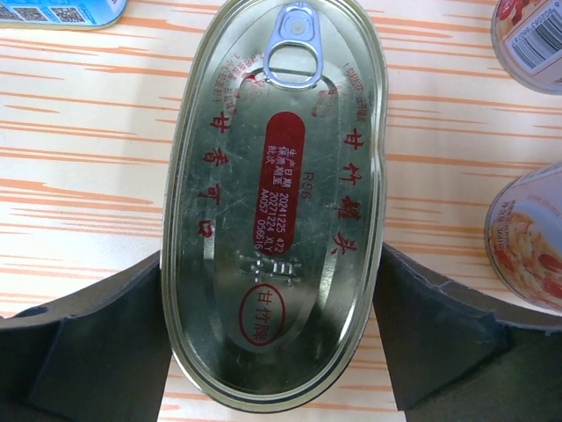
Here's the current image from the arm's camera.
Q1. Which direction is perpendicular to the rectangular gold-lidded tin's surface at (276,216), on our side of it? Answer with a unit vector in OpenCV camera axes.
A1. [0.04, -0.09, -1.00]

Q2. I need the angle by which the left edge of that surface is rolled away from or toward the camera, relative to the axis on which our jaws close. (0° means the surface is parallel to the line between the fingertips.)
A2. 2° toward

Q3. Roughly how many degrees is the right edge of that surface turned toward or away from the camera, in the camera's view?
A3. 1° away

